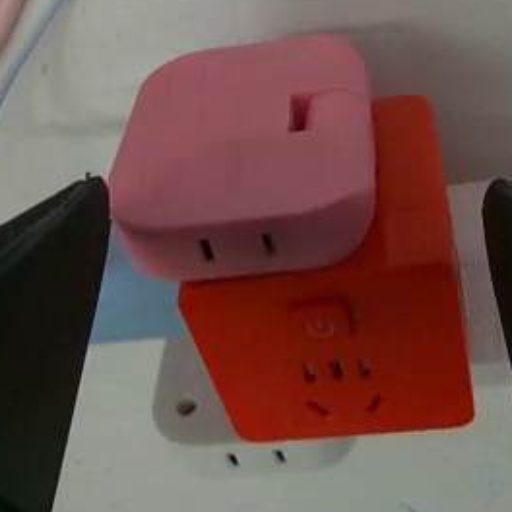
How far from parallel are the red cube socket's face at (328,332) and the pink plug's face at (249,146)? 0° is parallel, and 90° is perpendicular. 84 degrees
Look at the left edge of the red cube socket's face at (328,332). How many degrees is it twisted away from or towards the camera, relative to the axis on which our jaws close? 2 degrees away from the camera
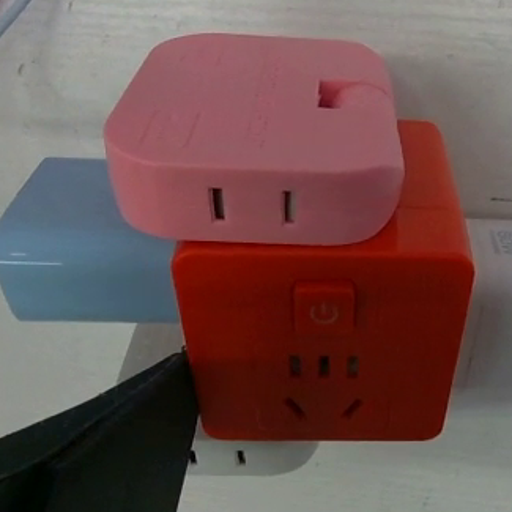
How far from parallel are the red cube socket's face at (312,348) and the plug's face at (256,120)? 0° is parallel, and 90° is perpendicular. 85 degrees
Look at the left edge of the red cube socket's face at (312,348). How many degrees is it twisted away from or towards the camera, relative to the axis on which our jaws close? 1 degree towards the camera
